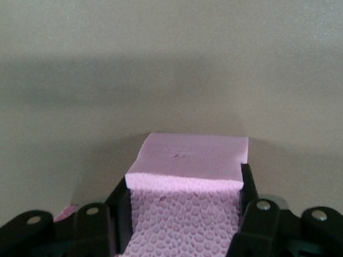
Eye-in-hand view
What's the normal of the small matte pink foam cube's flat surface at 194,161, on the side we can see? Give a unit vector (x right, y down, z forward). (0.04, -0.96, -0.29)
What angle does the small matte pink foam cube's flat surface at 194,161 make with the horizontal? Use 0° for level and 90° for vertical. 89 degrees
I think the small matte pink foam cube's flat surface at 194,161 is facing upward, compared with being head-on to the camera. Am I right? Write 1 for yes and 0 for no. 1
